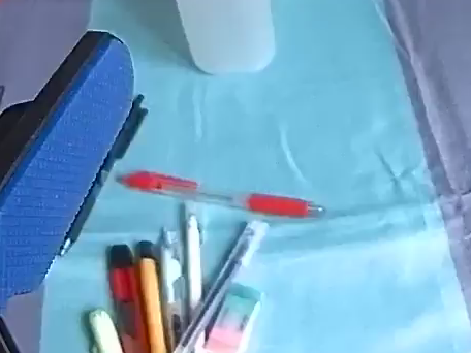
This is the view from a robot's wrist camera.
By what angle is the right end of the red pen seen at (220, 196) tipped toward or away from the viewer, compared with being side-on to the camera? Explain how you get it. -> Ends: right (322, 213); left (120, 174)
Axis, left to right (right, down, forward): [0.95, 0.15, -0.28]
Result: Toward the viewer by 18 deg
